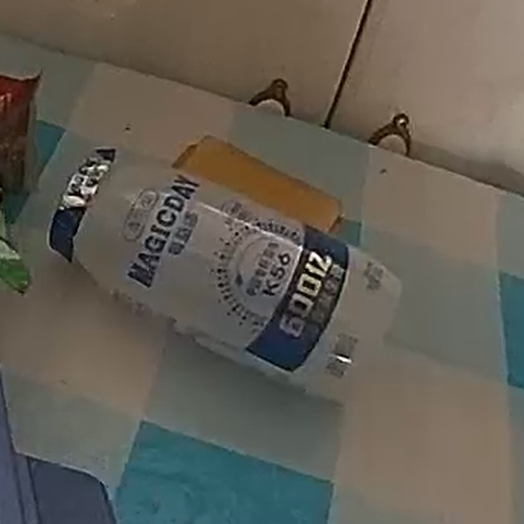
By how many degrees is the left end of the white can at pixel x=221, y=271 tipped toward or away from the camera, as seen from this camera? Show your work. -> Ends: left x=66, y=187; right x=374, y=354
Axis, right to left (right, down, forward): (-0.88, -0.47, 0.08)
Result: away from the camera by 6 degrees
